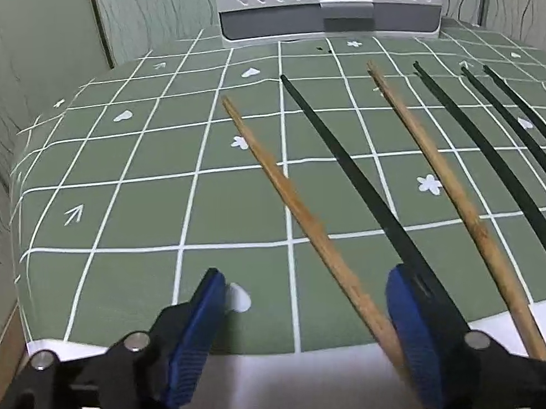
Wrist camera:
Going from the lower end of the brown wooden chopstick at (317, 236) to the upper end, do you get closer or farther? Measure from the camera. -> Farther
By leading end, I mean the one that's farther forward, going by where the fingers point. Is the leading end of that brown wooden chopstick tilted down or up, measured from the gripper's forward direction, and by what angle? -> 29 degrees up
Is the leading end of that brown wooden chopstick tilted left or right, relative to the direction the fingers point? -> Left
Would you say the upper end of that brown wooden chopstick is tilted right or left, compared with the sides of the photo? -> Left
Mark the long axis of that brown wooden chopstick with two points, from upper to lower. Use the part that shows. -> (223, 97) and (412, 373)
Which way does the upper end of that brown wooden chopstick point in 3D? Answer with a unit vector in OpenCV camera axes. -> (-0.40, -0.65, 0.65)
